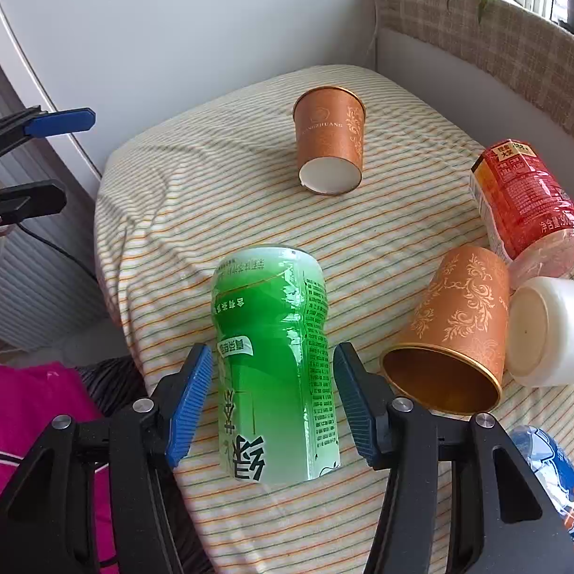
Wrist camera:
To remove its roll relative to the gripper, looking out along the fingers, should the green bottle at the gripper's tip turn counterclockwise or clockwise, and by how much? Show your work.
Ends: upper <269, 245>; lower <279, 483>
Axis, lower to upper (right, down, forward): (-0.06, -0.94, 0.35)
Fingers: (-0.05, -0.30, 0.95)
Result: Turn it CW by 3°
